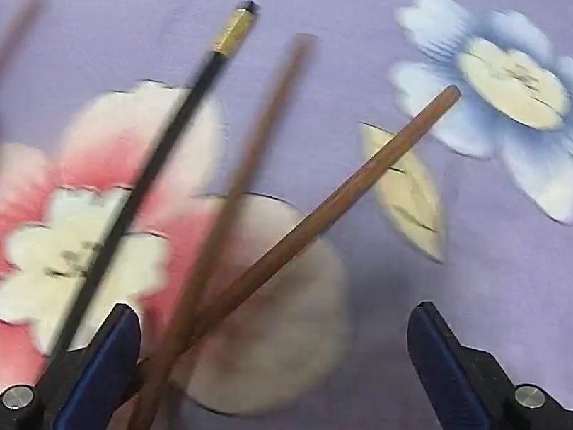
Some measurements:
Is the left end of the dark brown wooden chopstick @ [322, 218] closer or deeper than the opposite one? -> closer
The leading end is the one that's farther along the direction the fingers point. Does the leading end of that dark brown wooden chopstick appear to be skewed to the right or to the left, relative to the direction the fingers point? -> right
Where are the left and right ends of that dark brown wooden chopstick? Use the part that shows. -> [182, 341] and [457, 89]
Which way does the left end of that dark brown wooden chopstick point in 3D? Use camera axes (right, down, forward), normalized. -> [-0.70, 0.61, -0.37]
